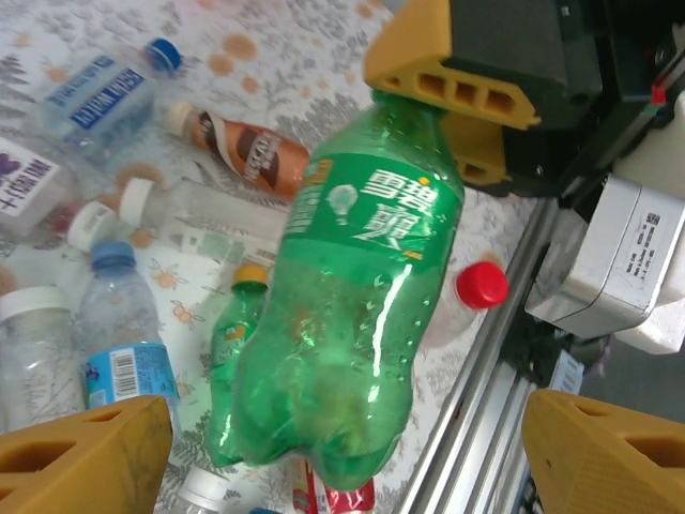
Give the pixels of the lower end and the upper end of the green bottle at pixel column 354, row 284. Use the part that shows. column 300, row 478 and column 406, row 97
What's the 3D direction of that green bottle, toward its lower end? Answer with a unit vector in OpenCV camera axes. [-0.27, 0.94, -0.21]
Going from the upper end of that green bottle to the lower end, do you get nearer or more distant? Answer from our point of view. Nearer.
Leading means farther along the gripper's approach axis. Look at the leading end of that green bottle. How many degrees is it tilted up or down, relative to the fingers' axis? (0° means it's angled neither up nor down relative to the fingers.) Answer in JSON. {"direction": "up", "degrees": 52}
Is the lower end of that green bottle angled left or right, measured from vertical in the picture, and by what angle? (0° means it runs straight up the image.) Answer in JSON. {"direction": "left", "degrees": 16}
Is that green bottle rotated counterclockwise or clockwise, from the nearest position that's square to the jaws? Clockwise.
